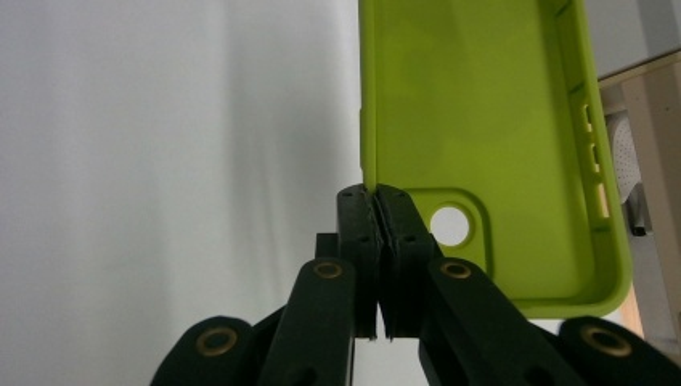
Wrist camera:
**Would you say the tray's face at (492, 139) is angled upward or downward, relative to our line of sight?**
up

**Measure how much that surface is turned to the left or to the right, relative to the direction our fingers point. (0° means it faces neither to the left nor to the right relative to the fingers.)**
left by 3°

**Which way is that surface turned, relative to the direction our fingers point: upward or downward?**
up

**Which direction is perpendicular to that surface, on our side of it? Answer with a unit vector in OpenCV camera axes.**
x=-0.03, y=-0.17, z=-0.99

